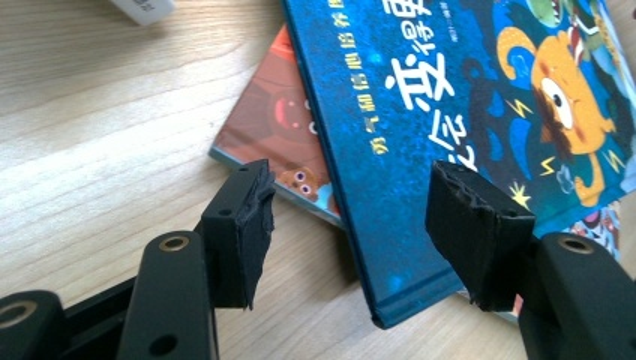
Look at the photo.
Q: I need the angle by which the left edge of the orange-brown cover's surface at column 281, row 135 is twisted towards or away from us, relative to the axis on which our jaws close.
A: 25 deg towards
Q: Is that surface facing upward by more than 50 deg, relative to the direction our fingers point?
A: no
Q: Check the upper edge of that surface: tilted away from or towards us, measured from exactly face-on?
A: away
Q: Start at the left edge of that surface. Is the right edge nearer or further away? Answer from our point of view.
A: further away
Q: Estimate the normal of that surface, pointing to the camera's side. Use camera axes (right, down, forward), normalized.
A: x=0.43, y=-0.18, z=-0.88
